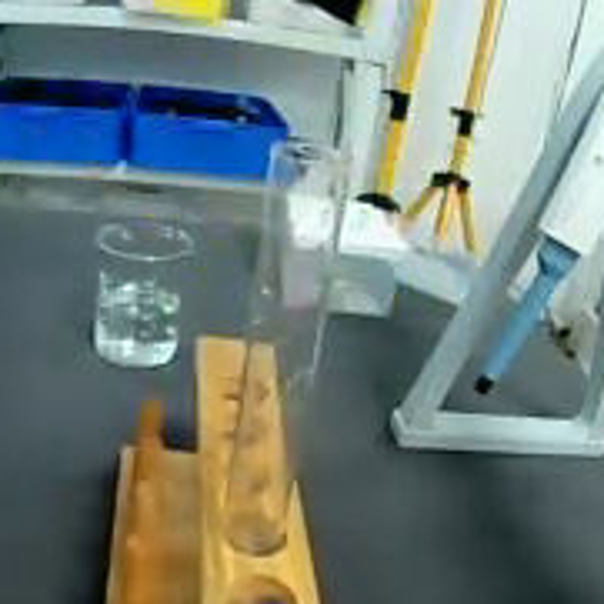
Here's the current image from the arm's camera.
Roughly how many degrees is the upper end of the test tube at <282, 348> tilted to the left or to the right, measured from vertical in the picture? 10° to the right
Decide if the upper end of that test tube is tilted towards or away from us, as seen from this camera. towards us
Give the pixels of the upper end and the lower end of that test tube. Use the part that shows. <318, 142> and <242, 553>
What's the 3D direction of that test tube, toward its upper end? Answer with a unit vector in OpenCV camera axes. [0.17, -0.90, -0.40]
